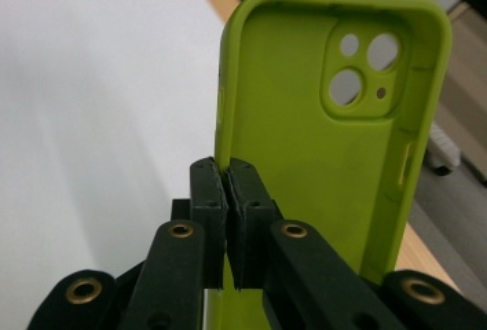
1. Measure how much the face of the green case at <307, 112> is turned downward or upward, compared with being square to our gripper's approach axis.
3° up
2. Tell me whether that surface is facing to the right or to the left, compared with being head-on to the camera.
right
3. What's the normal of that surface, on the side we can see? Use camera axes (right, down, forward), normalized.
[0.21, 0.26, -0.94]
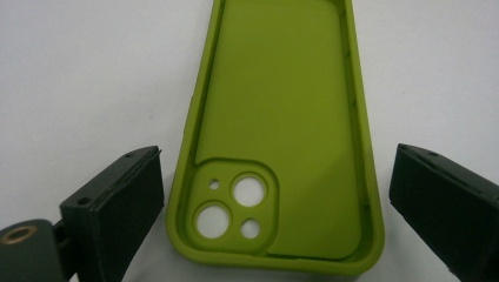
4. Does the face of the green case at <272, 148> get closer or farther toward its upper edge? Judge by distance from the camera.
farther
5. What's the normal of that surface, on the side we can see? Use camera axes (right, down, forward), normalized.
[0.02, -0.42, -0.91]
